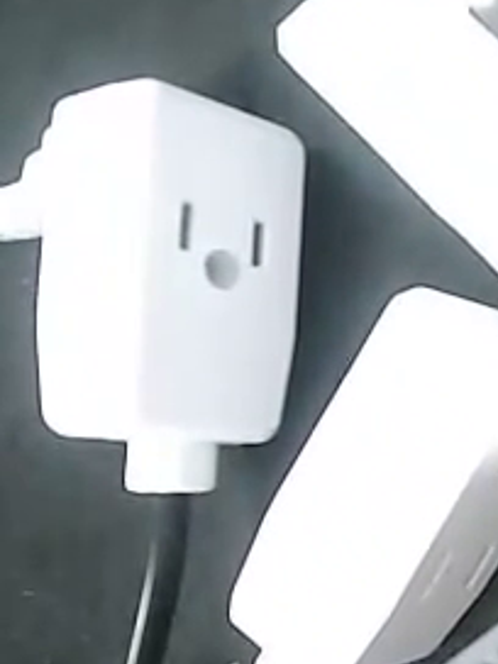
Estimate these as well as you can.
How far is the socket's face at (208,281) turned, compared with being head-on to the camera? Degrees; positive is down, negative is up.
-4

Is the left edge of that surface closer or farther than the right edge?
closer

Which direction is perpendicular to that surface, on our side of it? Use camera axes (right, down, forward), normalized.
x=0.52, y=-0.03, z=-0.85

